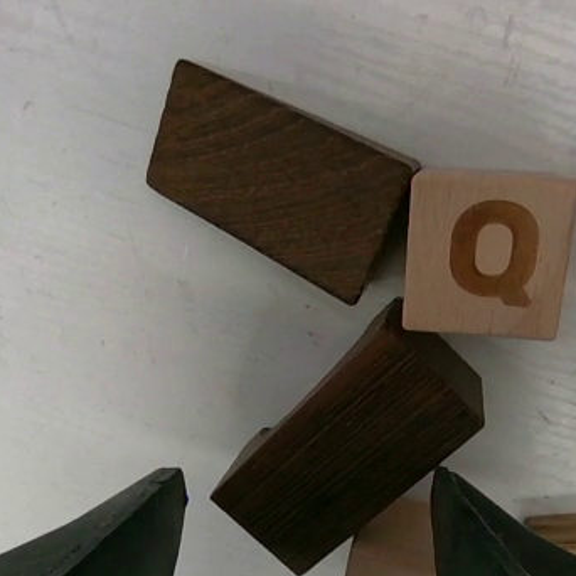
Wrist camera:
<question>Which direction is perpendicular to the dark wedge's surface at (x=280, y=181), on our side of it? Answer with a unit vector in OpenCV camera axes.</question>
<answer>x=-0.57, y=0.03, z=-0.82</answer>
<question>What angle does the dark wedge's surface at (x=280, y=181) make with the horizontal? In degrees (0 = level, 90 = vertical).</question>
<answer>22 degrees</answer>
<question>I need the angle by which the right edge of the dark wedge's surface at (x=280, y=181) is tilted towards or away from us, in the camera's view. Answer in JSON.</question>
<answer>{"direction": "towards", "degrees": 35}</answer>
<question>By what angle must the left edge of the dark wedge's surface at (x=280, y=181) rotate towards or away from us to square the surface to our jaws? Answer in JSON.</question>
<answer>{"turn": "towards", "degrees": 30}</answer>
